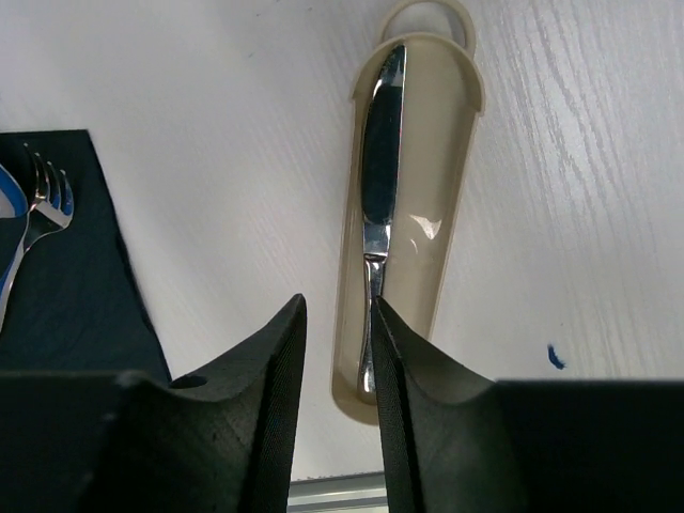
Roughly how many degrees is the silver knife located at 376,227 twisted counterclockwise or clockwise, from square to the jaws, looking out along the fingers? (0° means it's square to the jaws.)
clockwise by 2 degrees
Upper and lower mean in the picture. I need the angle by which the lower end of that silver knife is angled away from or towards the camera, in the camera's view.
away by 29 degrees
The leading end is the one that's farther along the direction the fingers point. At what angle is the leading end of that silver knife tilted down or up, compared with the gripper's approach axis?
up by 69 degrees
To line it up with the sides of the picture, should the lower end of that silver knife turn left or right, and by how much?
turn it right by 5 degrees
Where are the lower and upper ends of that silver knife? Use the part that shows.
362,401 and 391,43
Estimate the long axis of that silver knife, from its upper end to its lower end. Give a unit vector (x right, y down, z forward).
(-0.03, 0.88, 0.48)
